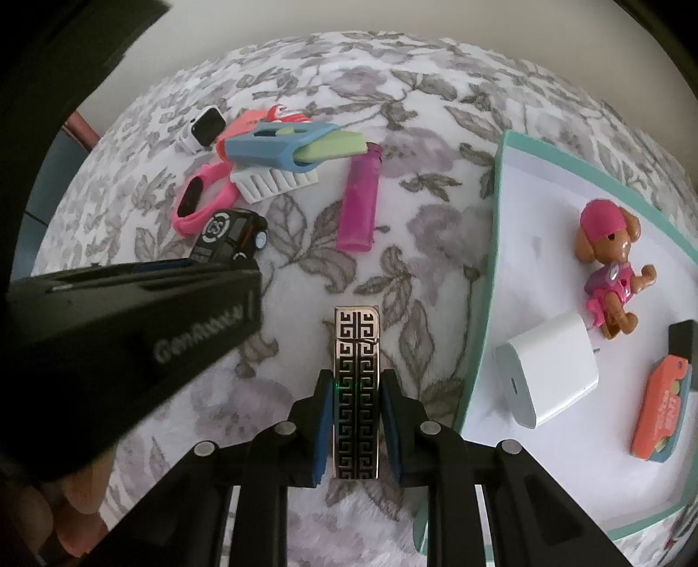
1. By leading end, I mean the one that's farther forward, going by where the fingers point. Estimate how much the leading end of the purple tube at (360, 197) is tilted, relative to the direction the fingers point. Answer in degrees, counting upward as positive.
64
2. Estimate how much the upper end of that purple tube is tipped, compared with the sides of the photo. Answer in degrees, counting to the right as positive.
9
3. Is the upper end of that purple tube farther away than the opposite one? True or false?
True.
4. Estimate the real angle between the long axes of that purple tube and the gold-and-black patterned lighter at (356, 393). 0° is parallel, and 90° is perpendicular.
7 deg.
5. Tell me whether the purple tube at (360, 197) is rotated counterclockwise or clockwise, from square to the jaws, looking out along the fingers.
Clockwise.
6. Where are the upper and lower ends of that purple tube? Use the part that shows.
(370, 142) and (351, 252)
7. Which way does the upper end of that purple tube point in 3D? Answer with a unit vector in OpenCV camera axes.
x=0.14, y=-0.95, z=0.28
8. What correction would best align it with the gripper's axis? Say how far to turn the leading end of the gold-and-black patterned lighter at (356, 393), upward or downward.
Turn it downward by 63 deg.
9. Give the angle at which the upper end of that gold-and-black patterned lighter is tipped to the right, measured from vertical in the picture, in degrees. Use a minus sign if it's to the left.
1
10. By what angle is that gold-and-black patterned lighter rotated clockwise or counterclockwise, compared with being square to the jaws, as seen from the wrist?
Clockwise by 1 deg.
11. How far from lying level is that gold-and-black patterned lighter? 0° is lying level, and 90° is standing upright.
2 deg.
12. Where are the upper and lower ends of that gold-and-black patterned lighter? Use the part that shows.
(357, 306) and (355, 479)
